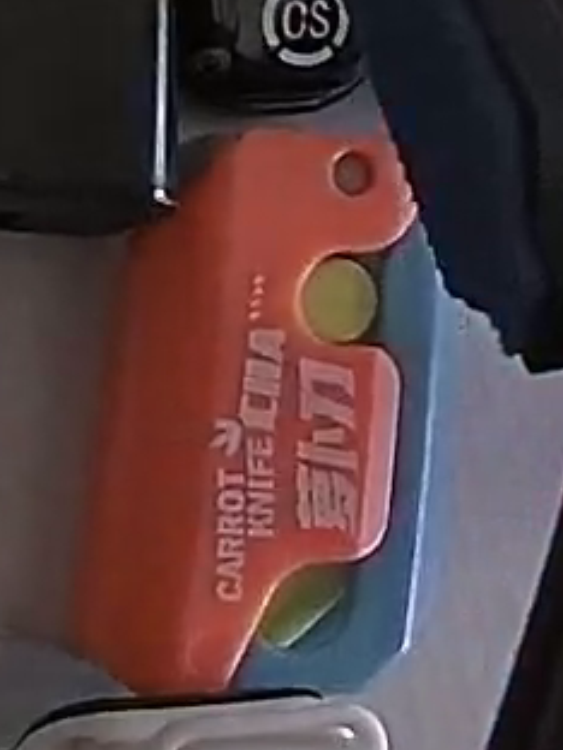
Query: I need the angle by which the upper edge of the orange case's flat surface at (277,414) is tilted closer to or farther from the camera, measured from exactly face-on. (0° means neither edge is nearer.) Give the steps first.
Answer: Normal (right, down, forward): x=0.37, y=0.02, z=-0.93
Result: 3 degrees closer to the camera
